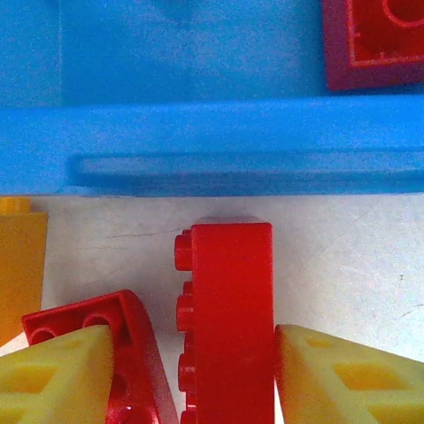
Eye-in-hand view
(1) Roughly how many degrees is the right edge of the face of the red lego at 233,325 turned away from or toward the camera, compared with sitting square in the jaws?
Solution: toward by 1°
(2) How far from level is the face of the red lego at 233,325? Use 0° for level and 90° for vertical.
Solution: 5°
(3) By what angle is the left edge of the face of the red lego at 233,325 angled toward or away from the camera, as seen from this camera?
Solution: toward by 6°
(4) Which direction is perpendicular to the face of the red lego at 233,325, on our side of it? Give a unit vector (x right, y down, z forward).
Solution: [0.05, 0.03, -1.00]
